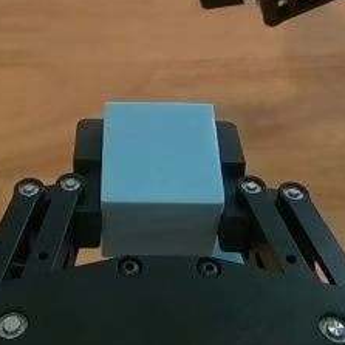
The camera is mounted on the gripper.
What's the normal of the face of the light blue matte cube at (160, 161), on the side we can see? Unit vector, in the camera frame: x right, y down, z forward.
x=0.04, y=-0.67, z=-0.74
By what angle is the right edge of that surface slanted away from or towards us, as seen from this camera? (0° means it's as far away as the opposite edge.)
away by 2 degrees
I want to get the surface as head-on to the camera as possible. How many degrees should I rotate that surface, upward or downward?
turn it down by 43 degrees
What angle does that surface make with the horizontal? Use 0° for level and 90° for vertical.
8 degrees
